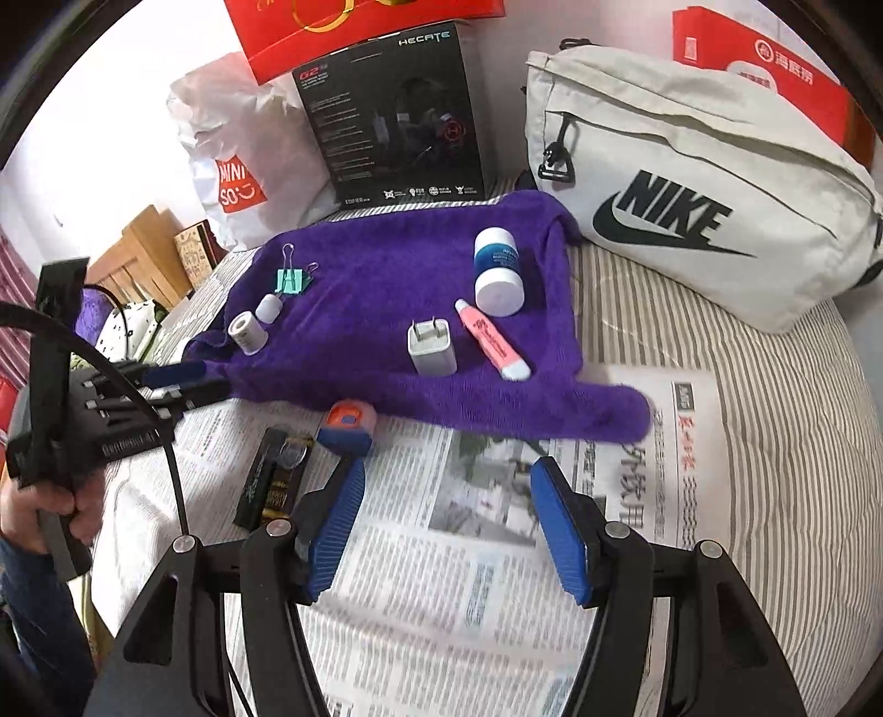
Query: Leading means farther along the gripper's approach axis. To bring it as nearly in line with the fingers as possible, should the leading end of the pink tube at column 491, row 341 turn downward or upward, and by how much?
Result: Turn it down by 34 degrees
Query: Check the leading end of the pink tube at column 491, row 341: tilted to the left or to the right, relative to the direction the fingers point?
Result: Left
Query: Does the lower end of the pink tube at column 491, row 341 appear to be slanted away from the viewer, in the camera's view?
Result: No
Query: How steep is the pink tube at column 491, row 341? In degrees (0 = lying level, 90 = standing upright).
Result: 1 degree
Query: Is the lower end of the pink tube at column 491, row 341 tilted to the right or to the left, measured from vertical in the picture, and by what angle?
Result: Right by 38 degrees
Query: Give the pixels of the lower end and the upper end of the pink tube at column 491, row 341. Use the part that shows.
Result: column 523, row 382 and column 458, row 300
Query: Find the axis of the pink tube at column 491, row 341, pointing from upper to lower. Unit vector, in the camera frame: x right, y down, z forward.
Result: (0.41, 0.66, -0.64)
